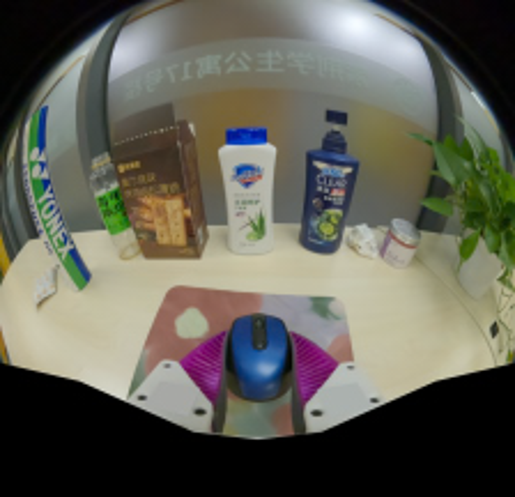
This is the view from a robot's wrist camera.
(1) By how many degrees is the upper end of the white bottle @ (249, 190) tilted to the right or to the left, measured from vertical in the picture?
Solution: 3 degrees to the left
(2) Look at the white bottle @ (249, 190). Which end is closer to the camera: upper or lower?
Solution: the upper end
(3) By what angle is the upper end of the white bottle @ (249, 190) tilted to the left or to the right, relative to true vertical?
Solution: 1 degree to the left
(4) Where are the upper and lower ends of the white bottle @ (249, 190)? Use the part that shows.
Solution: (246, 128) and (252, 254)
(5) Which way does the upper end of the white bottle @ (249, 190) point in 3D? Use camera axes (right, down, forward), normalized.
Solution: (-0.03, -0.79, -0.61)
